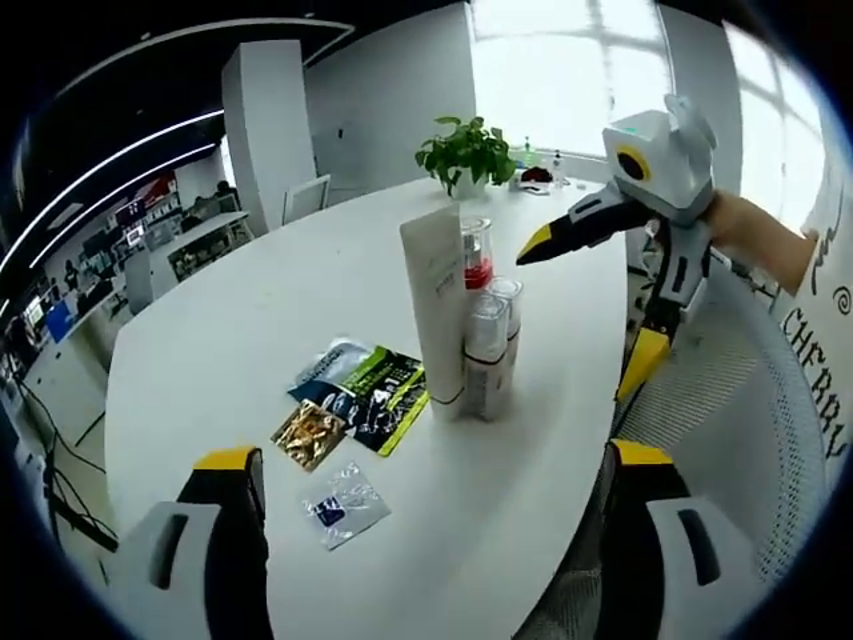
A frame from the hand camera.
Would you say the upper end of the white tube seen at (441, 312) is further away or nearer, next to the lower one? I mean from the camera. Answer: Nearer
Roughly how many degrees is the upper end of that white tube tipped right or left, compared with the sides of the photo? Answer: Left by 5 degrees
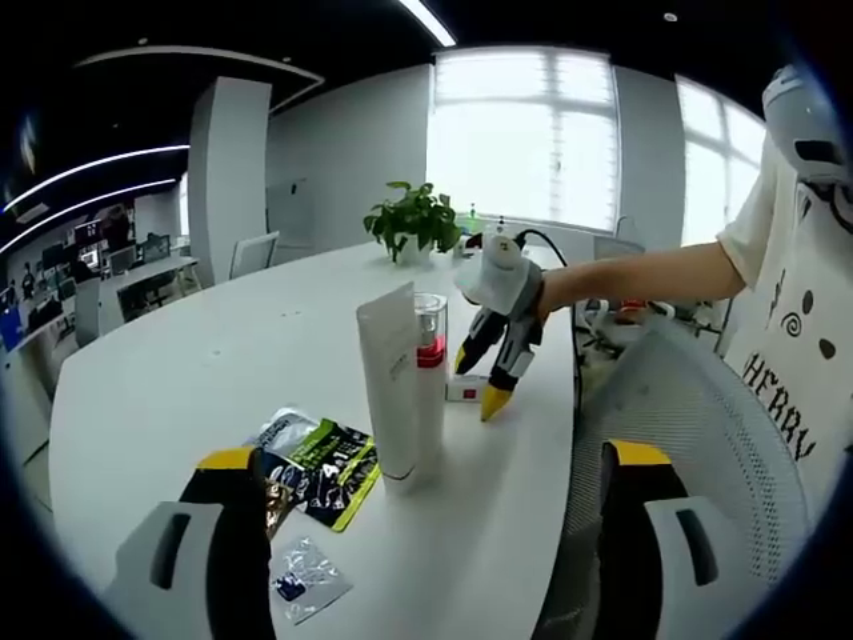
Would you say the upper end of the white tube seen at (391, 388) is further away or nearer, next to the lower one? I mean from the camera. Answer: Nearer
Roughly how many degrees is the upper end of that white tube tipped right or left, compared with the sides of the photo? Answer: Left by 4 degrees
